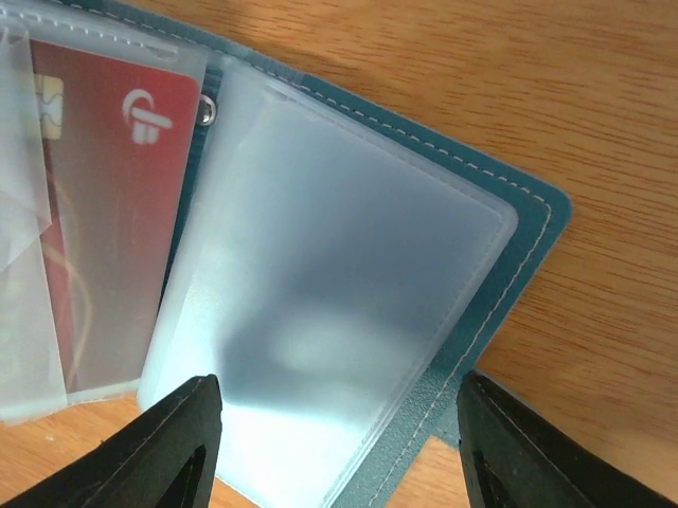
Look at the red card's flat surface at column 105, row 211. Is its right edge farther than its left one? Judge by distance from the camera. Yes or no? Yes
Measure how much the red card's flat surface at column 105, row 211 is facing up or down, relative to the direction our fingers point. 13° down
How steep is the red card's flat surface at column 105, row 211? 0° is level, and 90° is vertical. 59°
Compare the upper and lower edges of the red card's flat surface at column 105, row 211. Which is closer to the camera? The upper edge
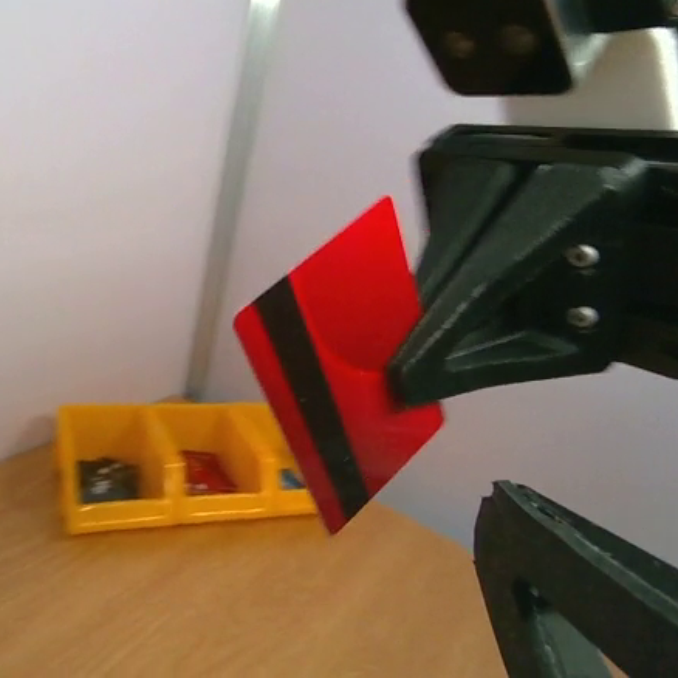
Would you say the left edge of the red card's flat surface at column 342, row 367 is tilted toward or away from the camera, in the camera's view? Toward the camera
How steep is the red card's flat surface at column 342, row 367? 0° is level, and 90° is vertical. 82°
